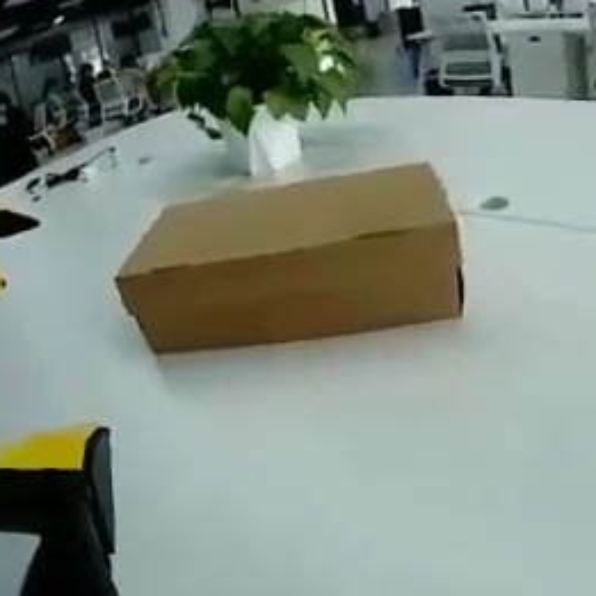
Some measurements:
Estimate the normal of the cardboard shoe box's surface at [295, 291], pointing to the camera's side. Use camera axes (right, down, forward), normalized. x=-0.09, y=0.58, z=-0.81
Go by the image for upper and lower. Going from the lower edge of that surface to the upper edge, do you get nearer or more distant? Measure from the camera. Nearer
